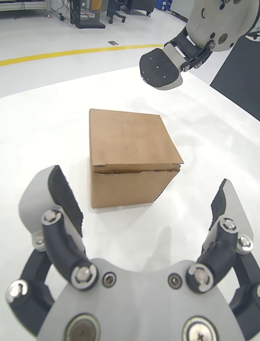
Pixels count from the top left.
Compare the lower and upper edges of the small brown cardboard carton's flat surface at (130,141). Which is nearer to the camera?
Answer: the lower edge
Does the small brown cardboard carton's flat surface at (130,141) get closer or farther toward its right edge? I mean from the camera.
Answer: farther
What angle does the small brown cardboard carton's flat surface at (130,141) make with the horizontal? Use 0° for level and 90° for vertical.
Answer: 4°
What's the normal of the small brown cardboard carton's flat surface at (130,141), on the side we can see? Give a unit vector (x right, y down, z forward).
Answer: (0.18, -0.59, -0.79)
